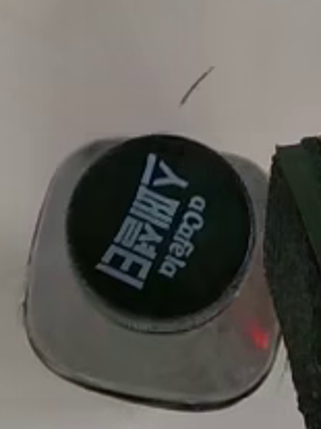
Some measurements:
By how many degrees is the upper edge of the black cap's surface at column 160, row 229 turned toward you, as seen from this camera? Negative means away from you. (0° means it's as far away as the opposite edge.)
-11
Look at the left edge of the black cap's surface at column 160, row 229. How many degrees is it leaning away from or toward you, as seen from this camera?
2 degrees toward
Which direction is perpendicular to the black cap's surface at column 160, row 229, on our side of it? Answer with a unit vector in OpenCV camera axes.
[0.03, -0.20, -0.98]
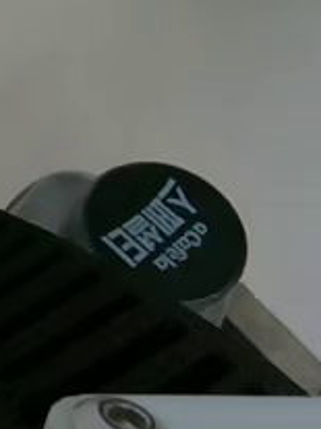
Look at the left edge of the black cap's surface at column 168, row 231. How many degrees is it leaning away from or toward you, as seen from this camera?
24 degrees toward
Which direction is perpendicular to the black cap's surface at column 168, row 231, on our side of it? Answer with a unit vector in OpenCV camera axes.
[0.38, -0.37, -0.85]
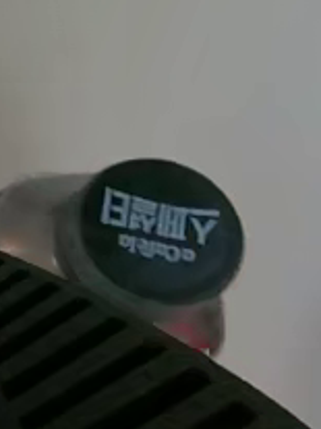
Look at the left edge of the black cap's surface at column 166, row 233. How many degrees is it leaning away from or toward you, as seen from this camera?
20 degrees toward
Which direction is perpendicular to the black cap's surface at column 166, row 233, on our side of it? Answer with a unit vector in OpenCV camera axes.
[0.33, -0.29, -0.90]
